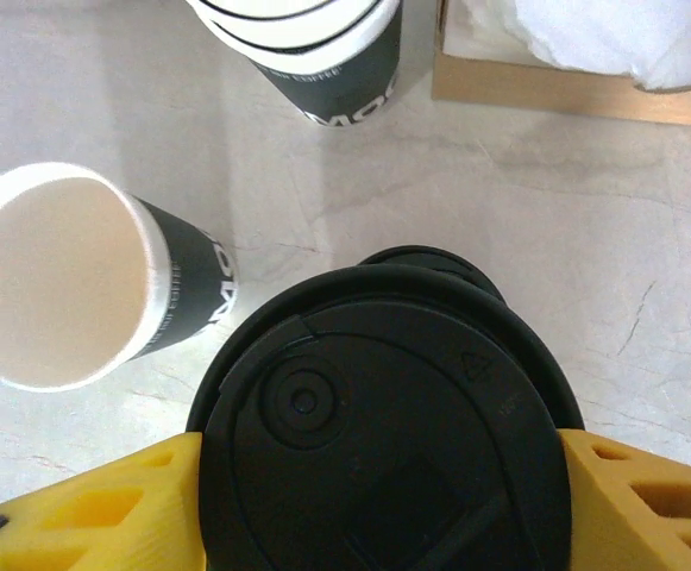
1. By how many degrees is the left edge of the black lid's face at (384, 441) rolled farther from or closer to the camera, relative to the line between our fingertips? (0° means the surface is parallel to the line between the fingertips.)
5° farther from the camera
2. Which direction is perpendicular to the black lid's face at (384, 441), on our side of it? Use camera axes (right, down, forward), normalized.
[-0.17, -0.17, -0.97]
